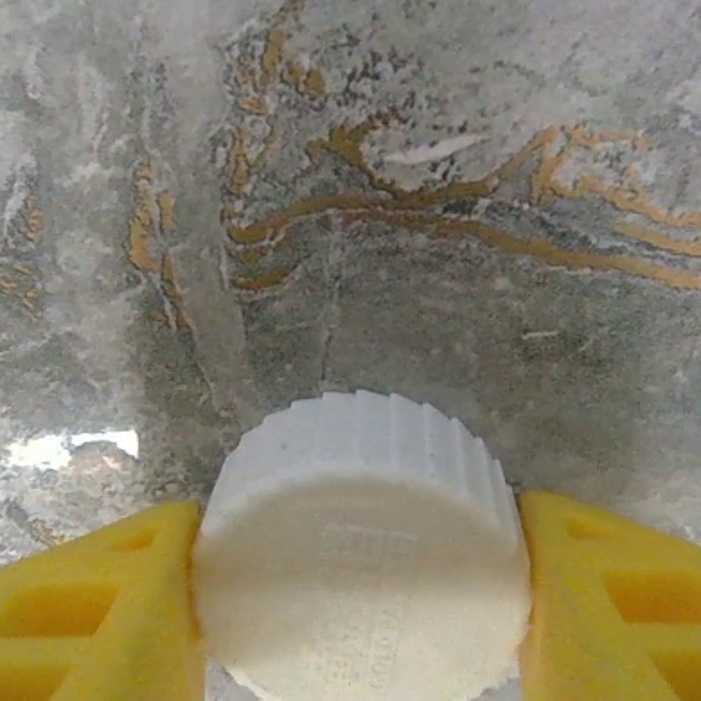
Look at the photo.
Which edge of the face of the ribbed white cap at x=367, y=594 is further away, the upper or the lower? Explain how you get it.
Normal (right, down, forward): x=-0.04, y=0.45, z=-0.89
Result: The lower edge.

